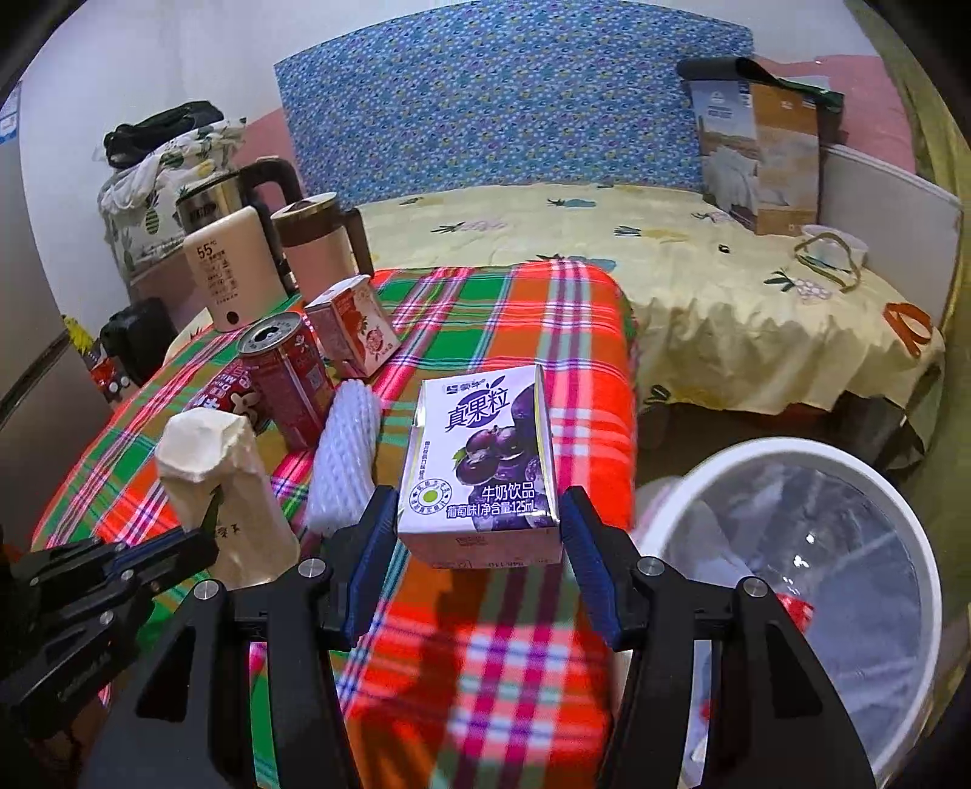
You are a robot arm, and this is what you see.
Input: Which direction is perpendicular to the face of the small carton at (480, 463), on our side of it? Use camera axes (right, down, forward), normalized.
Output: x=-0.22, y=-0.71, z=-0.67
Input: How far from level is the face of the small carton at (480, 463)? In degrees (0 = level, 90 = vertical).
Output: 7 degrees
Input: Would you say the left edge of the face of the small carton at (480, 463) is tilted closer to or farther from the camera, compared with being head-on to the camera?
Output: farther
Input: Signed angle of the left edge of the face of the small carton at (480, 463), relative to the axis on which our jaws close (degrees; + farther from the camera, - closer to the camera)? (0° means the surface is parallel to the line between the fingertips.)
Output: 14
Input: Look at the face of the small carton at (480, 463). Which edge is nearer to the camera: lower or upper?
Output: lower
